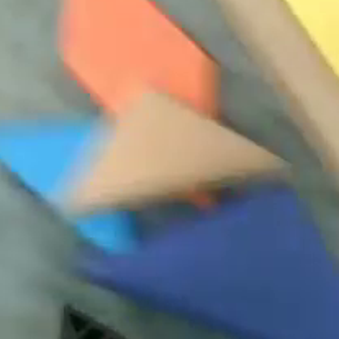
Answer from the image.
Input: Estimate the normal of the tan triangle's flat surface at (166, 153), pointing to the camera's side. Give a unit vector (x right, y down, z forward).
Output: [0.00, -0.30, -0.95]
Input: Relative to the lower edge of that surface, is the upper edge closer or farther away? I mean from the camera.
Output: Farther away.
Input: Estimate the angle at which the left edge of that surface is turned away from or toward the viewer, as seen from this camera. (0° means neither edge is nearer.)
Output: 0 deg.
